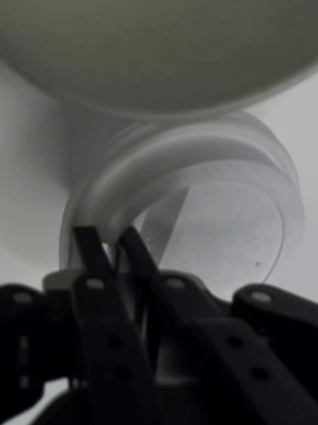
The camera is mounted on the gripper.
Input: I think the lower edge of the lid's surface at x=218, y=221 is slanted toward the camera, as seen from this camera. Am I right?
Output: No
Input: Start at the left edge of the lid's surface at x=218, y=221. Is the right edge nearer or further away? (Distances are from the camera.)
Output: Further away
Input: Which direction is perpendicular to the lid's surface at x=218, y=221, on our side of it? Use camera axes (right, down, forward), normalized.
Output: (0.40, 0.47, -0.79)
